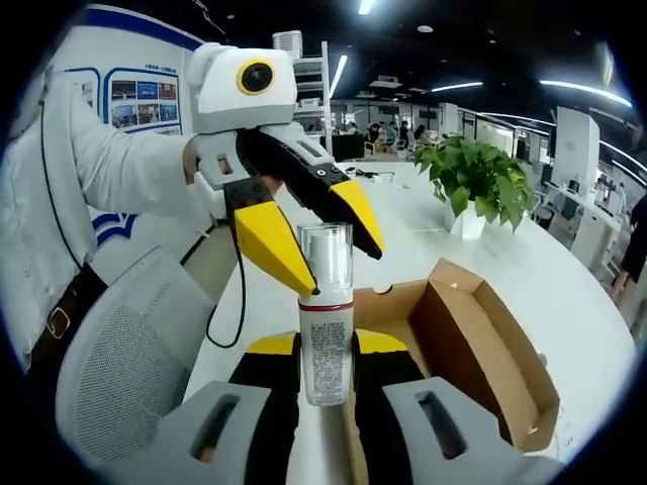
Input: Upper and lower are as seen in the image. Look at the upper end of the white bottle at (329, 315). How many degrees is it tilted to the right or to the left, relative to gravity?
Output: right by 8°
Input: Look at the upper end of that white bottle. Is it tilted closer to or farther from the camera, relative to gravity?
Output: farther
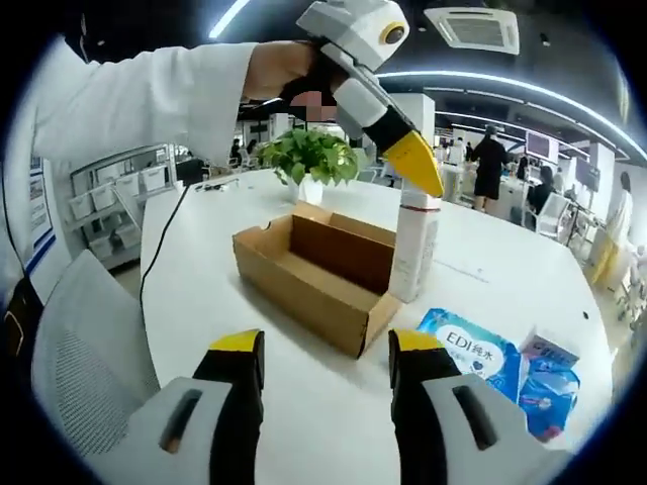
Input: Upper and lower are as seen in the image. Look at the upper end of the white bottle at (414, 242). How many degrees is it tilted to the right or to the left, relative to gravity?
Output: left by 3°
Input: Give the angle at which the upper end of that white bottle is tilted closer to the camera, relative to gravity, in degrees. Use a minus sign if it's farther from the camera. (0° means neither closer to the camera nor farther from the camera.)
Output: -8
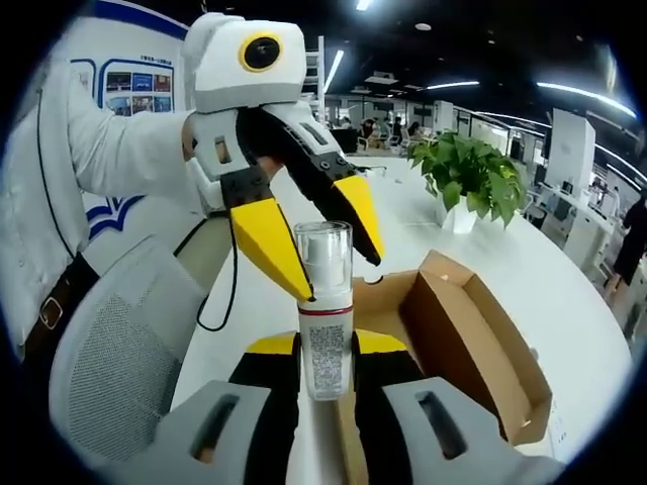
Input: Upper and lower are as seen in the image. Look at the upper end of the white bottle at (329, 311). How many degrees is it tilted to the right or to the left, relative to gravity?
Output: right by 1°
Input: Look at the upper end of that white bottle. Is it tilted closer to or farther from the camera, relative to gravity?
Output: farther
